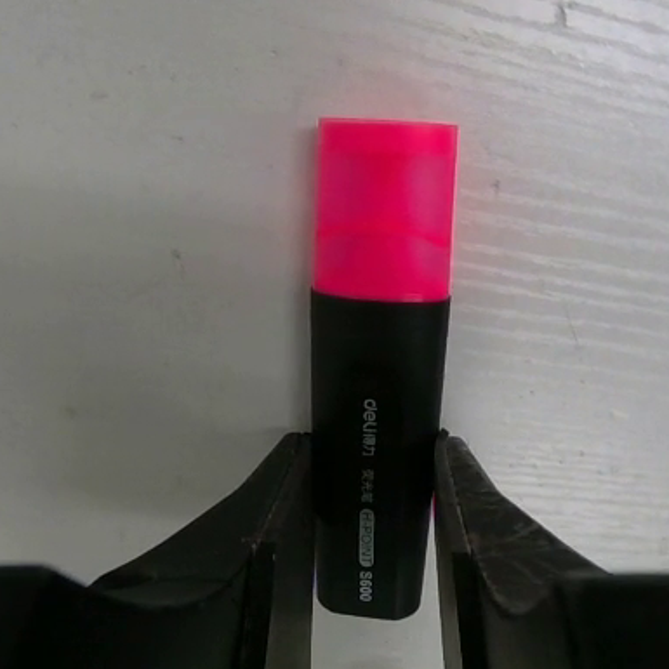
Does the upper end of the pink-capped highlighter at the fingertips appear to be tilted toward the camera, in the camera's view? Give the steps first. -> Ends: upper x=381, y=121; lower x=374, y=617
Axis, lower to upper (right, down, forward): x=0.00, y=-0.97, z=-0.24
Result: yep
